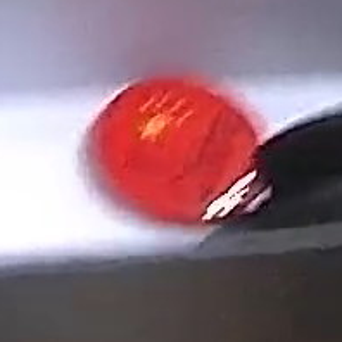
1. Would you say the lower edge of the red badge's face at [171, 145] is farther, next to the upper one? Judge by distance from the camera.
No
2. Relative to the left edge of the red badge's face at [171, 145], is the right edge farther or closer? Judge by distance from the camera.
Farther
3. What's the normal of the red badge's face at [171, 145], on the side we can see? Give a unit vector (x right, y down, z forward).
x=0.14, y=-0.51, z=-0.85
